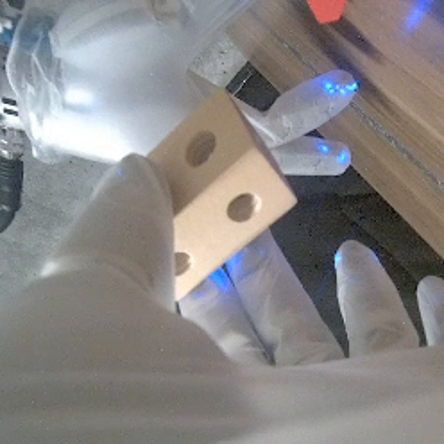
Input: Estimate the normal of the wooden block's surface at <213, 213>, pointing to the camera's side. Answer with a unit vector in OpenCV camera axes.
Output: [0.11, 0.51, -0.85]
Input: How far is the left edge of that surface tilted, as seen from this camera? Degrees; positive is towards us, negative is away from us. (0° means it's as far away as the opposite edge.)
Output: 6
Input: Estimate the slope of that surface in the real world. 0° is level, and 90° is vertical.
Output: 81°.
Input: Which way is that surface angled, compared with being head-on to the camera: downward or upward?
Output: Down.
